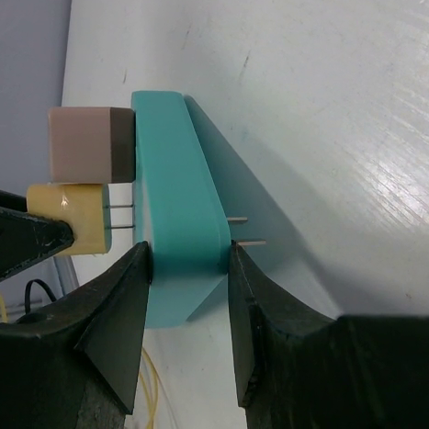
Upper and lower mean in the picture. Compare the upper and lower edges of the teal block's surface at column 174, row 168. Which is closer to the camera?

Lower.

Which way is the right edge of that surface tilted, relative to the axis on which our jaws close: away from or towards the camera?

Away.

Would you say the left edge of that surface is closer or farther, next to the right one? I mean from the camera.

Closer.

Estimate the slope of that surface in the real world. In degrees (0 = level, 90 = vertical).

78°.

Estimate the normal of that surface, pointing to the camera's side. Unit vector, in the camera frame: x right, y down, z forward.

(0.16, -0.69, -0.70)

